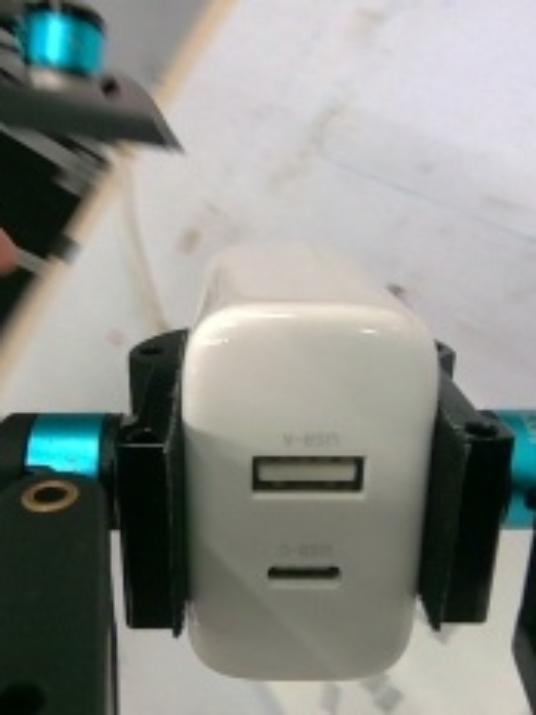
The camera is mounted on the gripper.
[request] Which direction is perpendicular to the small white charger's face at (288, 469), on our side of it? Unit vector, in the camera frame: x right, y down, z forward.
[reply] x=0.03, y=0.30, z=-0.95
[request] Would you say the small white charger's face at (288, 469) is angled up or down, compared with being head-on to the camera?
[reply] down
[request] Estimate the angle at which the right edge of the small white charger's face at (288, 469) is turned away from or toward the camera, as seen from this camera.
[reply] 4° away from the camera
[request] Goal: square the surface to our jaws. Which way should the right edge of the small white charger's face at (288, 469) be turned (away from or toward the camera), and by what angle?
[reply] turn it 3° away from the camera
